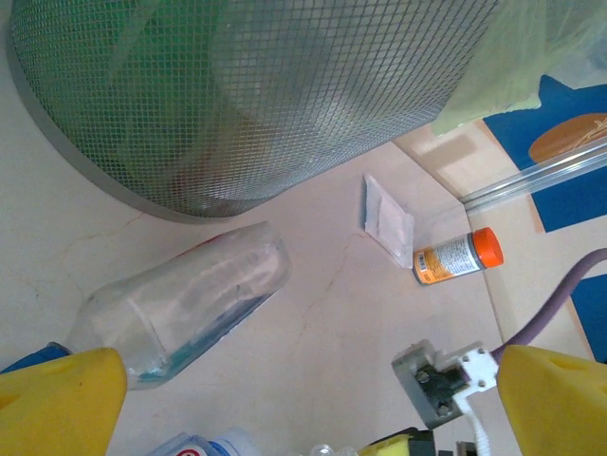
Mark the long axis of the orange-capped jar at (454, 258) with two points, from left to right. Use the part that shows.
(413, 271) and (499, 244)
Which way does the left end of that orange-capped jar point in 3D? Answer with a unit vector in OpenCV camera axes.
(-0.74, 0.35, 0.58)
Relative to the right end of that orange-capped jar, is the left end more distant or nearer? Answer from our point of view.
more distant
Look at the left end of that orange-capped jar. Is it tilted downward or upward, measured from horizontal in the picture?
down
